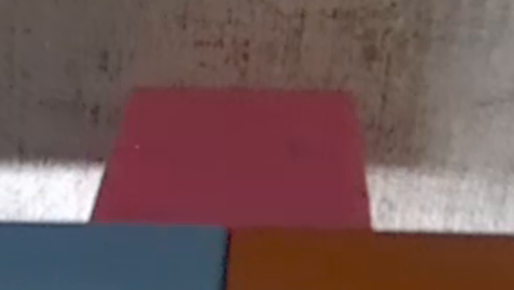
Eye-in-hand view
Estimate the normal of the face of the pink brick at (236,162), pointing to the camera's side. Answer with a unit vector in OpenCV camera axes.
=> [0.02, -0.91, -0.42]
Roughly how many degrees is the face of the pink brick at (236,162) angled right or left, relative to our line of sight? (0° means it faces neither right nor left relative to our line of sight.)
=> 2° right
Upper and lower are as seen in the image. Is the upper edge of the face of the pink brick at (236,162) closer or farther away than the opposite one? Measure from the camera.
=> Farther away
